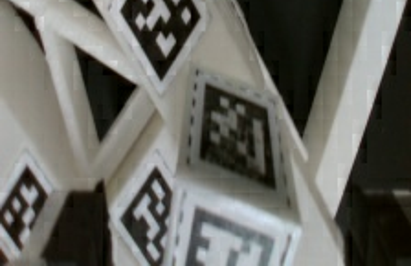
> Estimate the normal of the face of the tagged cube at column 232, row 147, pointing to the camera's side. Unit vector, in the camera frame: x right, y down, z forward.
x=0.19, y=-0.76, z=-0.62
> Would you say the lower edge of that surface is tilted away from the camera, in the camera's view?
No.
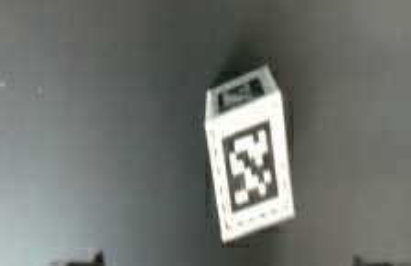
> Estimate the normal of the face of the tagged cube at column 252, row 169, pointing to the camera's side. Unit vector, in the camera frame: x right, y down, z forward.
x=-0.03, y=0.29, z=-0.96
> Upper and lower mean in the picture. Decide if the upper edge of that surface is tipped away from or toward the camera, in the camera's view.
Toward.
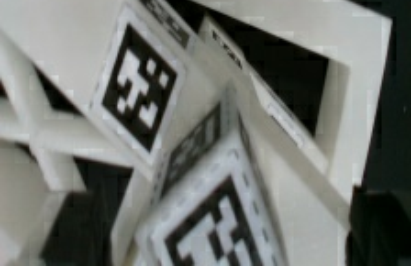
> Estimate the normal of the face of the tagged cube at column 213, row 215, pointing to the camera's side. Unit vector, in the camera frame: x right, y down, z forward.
x=-0.08, y=0.29, z=-0.95
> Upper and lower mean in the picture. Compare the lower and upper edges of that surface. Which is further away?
Lower.
